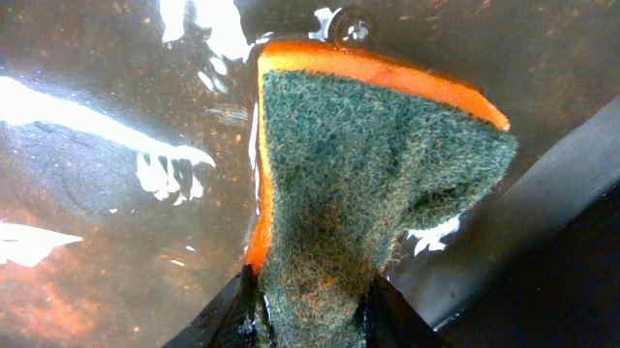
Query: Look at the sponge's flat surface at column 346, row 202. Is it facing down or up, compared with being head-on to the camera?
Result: Down.
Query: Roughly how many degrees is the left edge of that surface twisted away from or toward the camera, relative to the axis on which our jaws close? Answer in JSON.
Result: {"direction": "away", "degrees": 3}
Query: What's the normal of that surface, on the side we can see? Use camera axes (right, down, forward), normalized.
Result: [-0.06, 0.16, -0.99]
